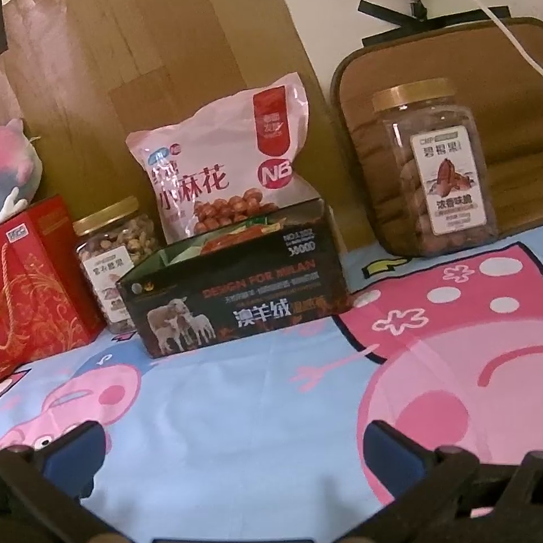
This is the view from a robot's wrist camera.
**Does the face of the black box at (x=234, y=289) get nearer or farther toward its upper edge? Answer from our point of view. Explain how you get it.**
Normal (right, down, forward): [-0.11, 0.31, -0.95]
Result: Nearer.

